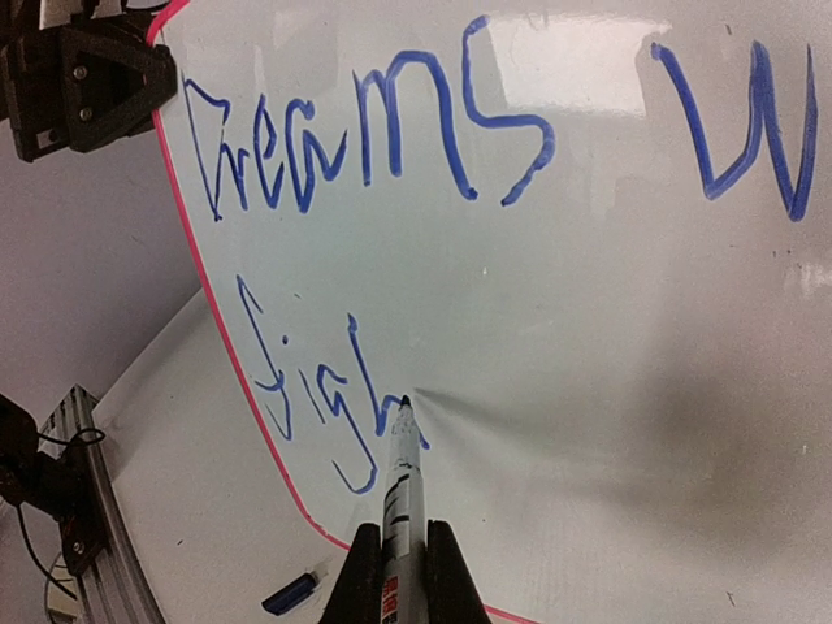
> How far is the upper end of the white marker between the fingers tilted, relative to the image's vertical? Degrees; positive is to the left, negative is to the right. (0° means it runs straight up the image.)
0
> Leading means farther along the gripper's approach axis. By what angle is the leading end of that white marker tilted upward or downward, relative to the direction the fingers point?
7 deg down.
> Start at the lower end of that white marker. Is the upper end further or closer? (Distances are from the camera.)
Further.
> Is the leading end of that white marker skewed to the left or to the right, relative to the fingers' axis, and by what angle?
0 deg.
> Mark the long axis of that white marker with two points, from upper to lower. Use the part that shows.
(406, 397) and (404, 623)
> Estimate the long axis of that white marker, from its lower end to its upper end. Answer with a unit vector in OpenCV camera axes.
x=-0.02, y=-0.32, z=0.95
